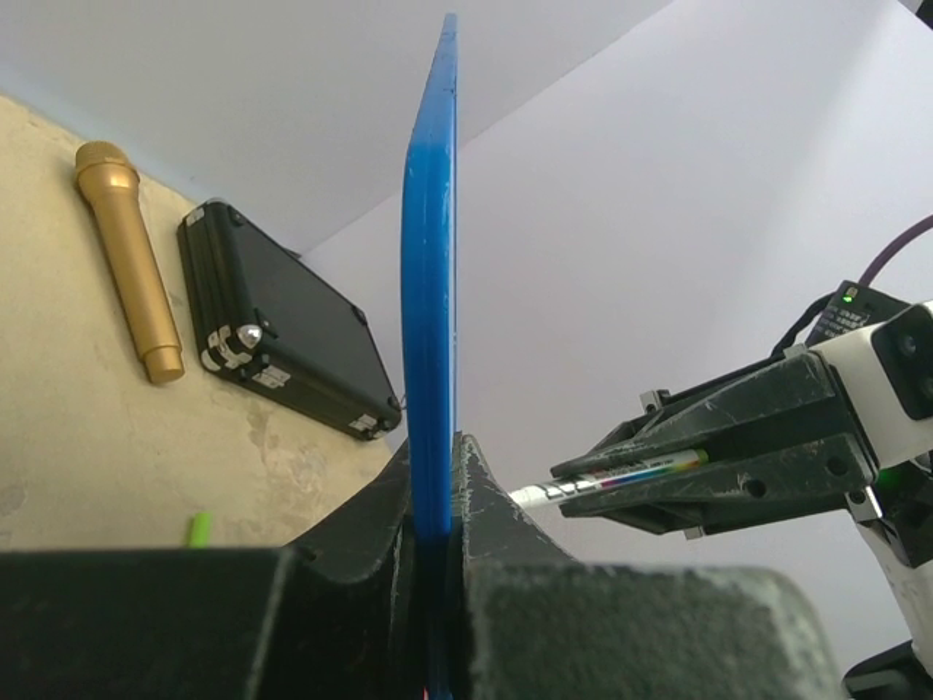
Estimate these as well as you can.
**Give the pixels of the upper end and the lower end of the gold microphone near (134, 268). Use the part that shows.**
(96, 142) and (168, 382)

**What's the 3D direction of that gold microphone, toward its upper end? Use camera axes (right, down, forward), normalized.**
(-0.41, -0.87, 0.28)

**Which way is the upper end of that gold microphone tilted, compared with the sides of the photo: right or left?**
Left

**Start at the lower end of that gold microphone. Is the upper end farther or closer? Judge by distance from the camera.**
Farther

